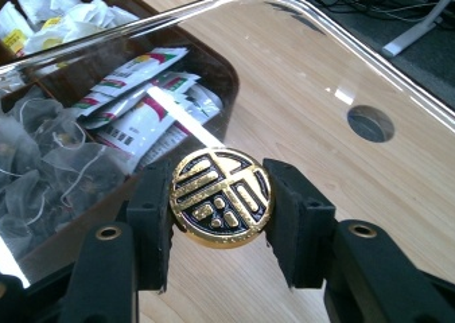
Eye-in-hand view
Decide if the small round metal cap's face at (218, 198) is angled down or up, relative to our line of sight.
Up.
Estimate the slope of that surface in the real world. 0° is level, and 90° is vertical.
10°.
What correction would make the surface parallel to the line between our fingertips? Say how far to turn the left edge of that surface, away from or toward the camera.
Turn it 6° toward the camera.
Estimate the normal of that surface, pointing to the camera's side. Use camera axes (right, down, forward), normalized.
[0.02, -0.46, -0.89]
